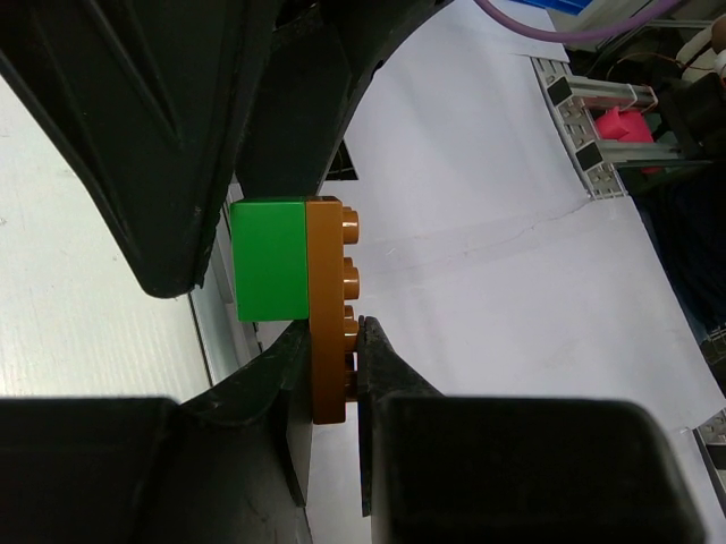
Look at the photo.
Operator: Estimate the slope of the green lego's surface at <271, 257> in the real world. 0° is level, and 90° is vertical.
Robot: 40°.
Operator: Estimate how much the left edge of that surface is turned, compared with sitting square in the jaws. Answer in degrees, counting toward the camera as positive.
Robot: 5
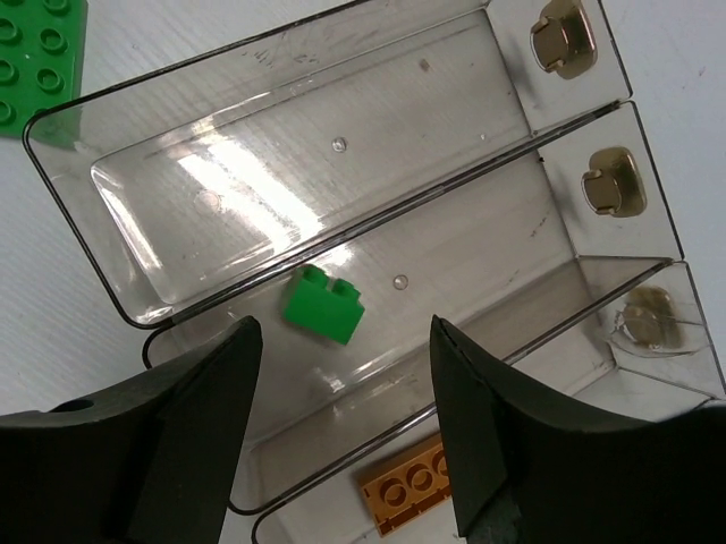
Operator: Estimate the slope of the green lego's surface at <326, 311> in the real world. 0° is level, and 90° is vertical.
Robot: 4°.
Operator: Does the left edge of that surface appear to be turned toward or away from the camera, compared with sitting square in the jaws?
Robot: Toward.
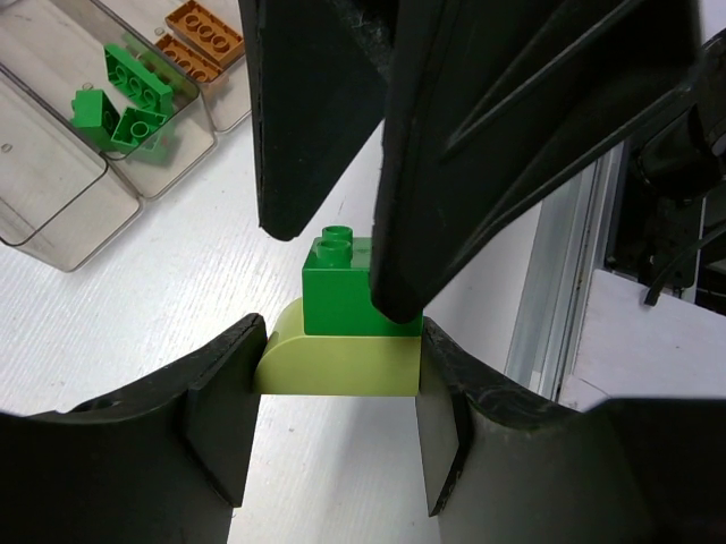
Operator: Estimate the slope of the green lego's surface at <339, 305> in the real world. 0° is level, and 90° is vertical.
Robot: 35°.
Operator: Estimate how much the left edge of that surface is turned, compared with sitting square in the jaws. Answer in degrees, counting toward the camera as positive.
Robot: 0
